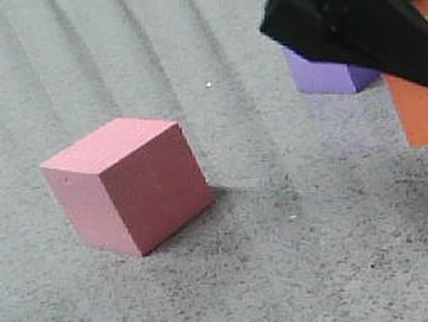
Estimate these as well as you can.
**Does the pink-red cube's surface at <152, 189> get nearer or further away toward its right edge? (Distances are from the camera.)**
Further away.

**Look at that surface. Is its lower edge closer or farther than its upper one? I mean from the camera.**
Farther.

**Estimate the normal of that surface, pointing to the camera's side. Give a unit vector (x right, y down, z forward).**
(0.60, 0.10, -0.79)

